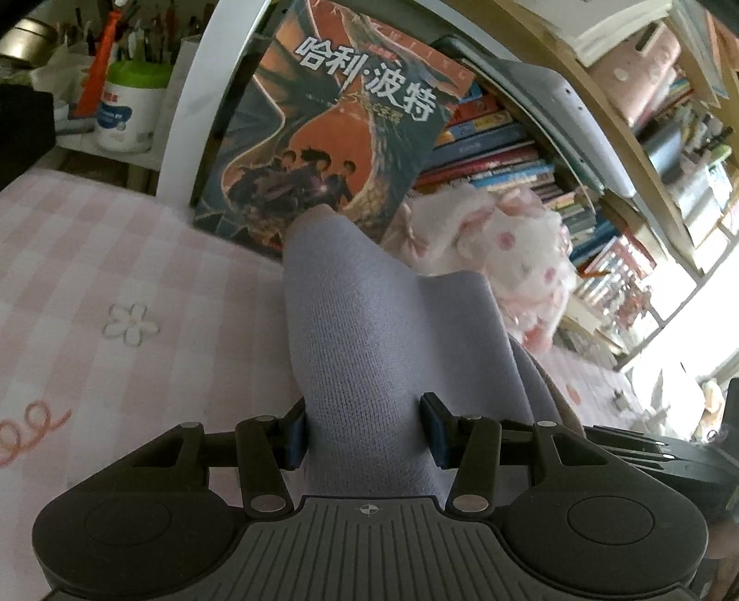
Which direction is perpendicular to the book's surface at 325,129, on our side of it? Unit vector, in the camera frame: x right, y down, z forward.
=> [0.08, 0.45, -0.89]
